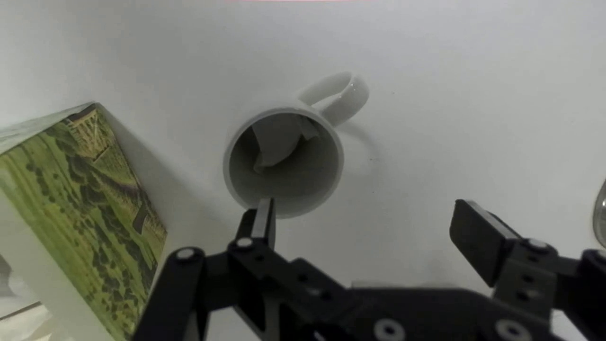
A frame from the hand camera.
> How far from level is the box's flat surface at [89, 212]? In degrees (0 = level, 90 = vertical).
90 degrees
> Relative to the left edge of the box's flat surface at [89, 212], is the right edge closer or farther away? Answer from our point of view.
farther away
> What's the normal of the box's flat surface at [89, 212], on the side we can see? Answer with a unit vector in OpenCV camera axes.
[0.95, -0.30, 0.06]
